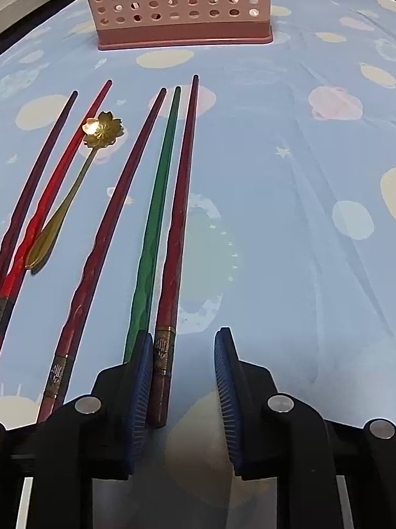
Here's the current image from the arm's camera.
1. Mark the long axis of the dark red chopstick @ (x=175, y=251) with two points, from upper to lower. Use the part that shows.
(x=196, y=75) and (x=155, y=427)
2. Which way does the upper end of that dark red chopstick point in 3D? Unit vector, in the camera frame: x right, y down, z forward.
[0.06, -0.86, 0.50]
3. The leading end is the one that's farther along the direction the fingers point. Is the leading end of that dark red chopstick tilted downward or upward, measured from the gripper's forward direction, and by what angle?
44 degrees up.
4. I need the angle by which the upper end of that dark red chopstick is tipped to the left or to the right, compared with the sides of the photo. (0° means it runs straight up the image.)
7 degrees right.
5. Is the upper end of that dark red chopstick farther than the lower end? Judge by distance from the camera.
Yes.
